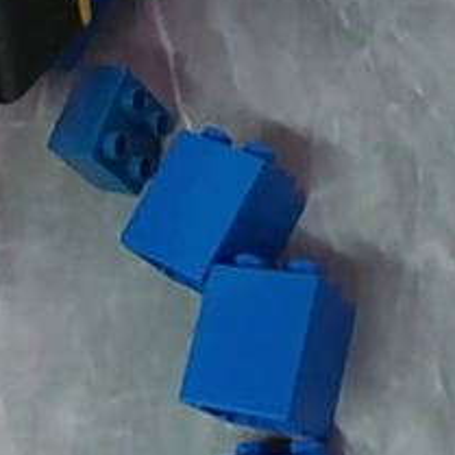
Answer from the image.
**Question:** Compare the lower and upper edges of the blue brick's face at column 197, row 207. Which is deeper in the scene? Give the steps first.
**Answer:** Normal (right, down, forward): x=-0.43, y=-0.35, z=-0.83
Result: upper

